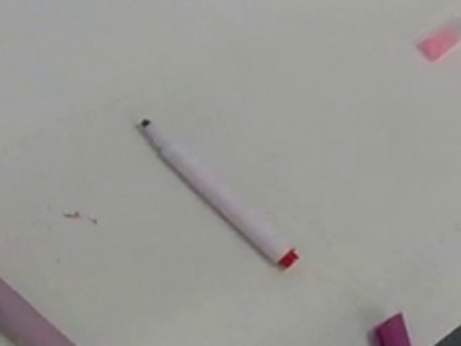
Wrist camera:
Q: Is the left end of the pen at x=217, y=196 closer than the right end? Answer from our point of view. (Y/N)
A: N
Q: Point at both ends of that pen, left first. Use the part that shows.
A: x=138, y=123 and x=291, y=264
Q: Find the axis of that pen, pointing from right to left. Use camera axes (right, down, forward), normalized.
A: [-0.69, -0.70, 0.16]
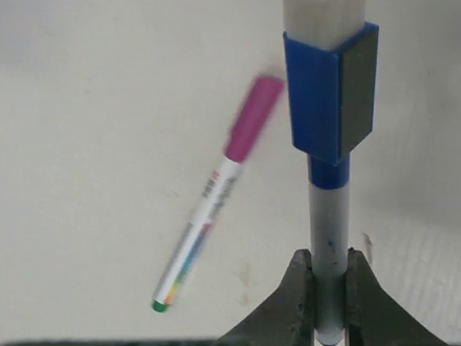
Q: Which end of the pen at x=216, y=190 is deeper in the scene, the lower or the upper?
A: Lower.
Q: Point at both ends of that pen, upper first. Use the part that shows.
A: x=273, y=75 and x=158, y=311
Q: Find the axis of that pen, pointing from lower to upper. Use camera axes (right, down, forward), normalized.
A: [0.40, -0.81, -0.43]
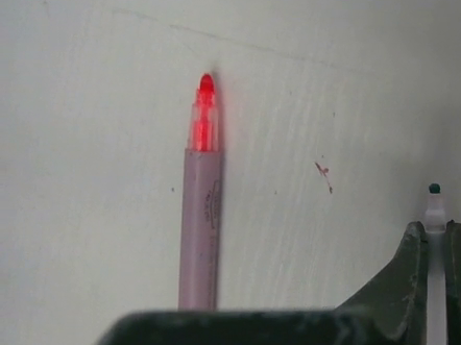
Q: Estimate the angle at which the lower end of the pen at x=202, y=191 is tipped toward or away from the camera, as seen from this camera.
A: Away by 13 degrees.
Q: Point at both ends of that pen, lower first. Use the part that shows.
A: x=197, y=311 and x=206, y=74
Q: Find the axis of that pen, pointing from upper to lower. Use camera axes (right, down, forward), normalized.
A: [-0.05, 0.98, 0.17]
